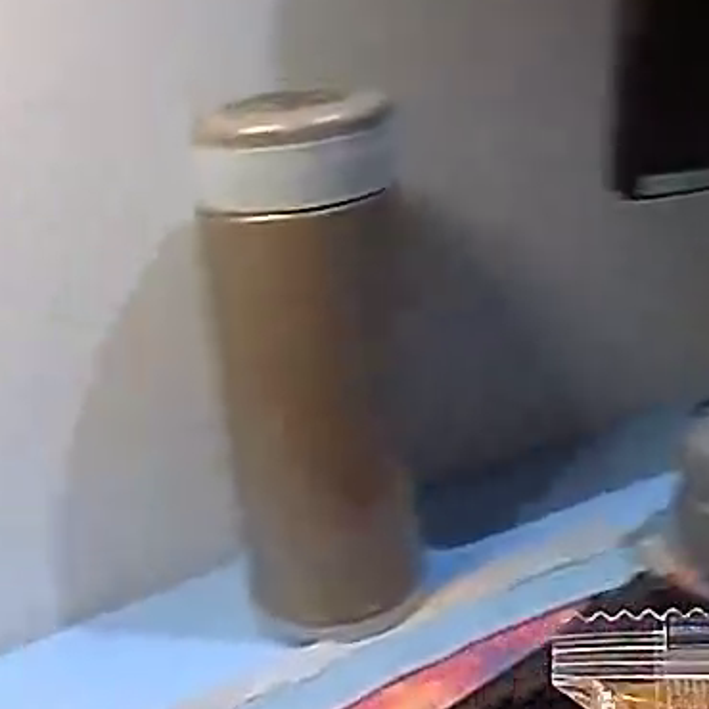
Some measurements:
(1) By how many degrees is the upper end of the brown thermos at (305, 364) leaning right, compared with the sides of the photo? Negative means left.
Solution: -6
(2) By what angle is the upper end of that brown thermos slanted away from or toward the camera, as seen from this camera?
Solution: 24° toward
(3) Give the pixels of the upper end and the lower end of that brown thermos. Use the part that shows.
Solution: (286, 90) and (340, 638)
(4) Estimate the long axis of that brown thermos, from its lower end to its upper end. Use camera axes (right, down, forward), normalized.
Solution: x=-0.09, y=-0.92, z=-0.38
